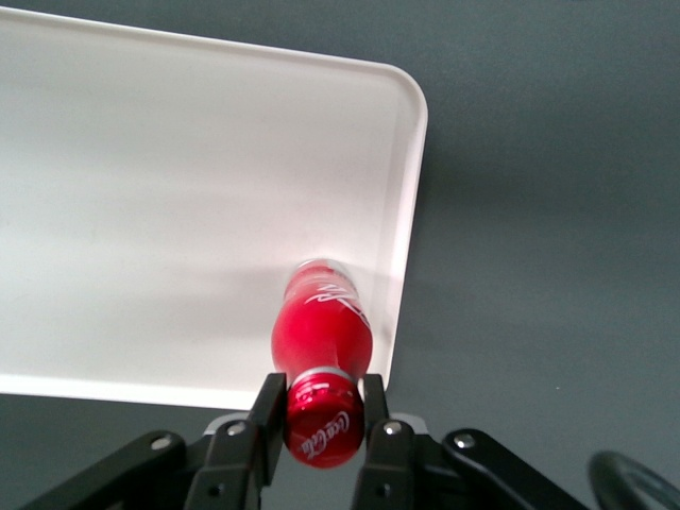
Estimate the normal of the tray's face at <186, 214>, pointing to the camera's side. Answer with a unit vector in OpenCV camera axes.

x=0.08, y=0.18, z=-0.98

